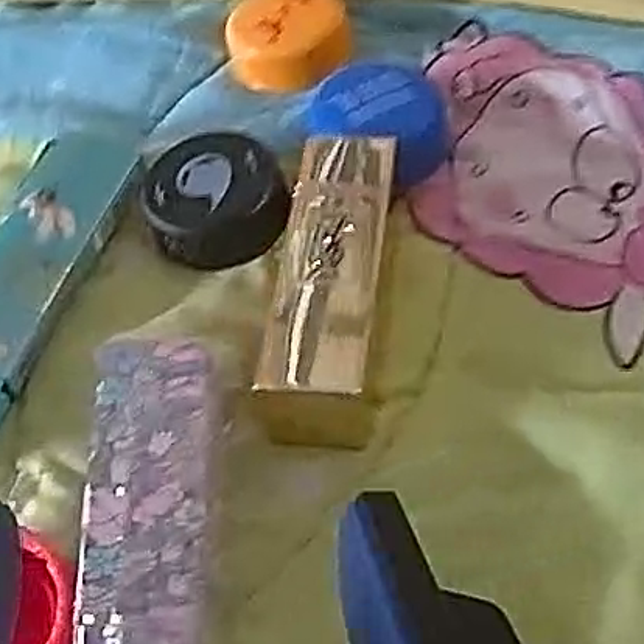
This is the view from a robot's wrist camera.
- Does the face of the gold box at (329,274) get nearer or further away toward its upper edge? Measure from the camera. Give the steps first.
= Normal (right, down, forward): x=-0.12, y=-0.55, z=-0.82
Result: further away
